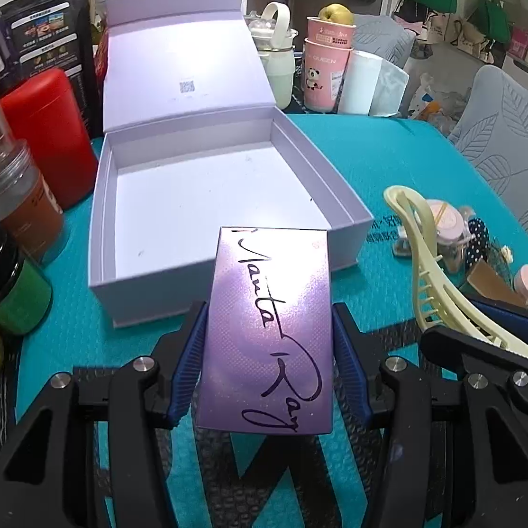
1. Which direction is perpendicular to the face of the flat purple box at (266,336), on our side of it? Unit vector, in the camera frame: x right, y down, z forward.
(0.01, -0.45, -0.89)
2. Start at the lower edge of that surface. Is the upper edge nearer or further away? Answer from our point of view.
Further away
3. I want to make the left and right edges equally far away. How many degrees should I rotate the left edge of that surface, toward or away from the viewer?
Turn it away from the viewer by 1°
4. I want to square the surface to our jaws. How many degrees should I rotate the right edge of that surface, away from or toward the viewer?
0°
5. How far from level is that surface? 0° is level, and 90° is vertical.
9°
